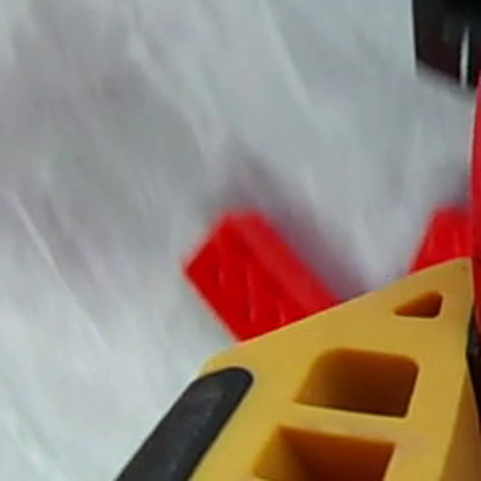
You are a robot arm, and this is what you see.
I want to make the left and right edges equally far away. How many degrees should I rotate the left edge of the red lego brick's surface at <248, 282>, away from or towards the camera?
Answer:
Turn it 33° towards the camera
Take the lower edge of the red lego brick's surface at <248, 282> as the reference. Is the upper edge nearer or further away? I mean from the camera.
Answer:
Nearer
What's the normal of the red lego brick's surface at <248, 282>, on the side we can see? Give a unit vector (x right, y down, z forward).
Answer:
[-0.54, 0.14, -0.83]
